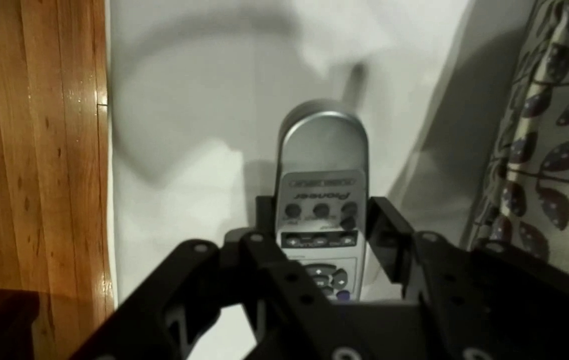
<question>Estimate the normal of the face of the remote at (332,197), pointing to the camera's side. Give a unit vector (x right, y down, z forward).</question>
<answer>x=0.07, y=0.40, z=-0.92</answer>
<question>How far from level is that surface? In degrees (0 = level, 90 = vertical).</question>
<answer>6 degrees</answer>
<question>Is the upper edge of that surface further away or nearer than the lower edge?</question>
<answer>nearer</answer>
